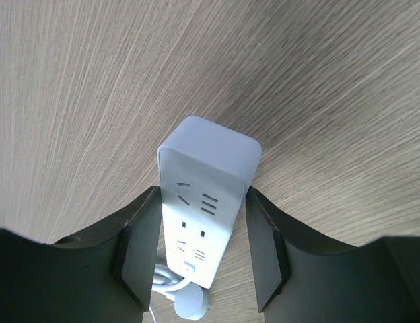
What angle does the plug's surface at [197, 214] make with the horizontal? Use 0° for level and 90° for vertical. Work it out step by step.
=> Normal (right, down, forward): (-0.38, 0.61, -0.69)
Up: (-0.51, 0.43, -0.74)
Result: 13°
